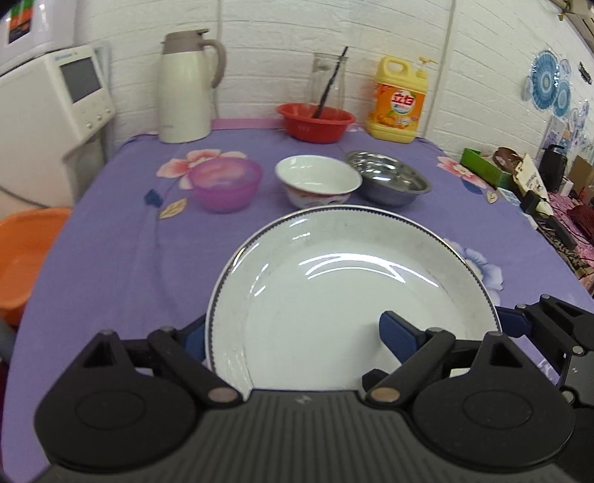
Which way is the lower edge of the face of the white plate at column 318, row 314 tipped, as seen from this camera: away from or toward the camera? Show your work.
Normal (right, down, forward): x=0.22, y=-0.48, z=-0.85
Result: Toward.
